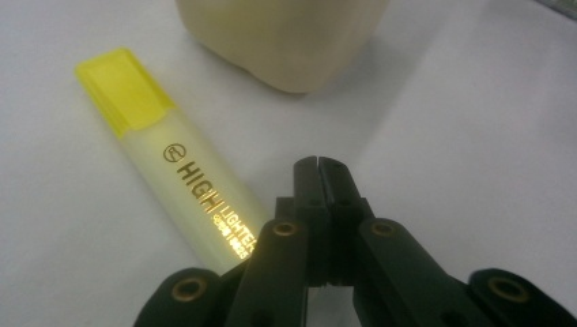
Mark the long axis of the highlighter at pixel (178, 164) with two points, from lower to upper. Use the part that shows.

(247, 257) and (97, 54)

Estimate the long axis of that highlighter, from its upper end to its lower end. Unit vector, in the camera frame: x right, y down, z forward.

x=0.63, y=0.75, z=-0.21

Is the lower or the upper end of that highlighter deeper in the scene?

Upper

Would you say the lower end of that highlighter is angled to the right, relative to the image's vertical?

Yes

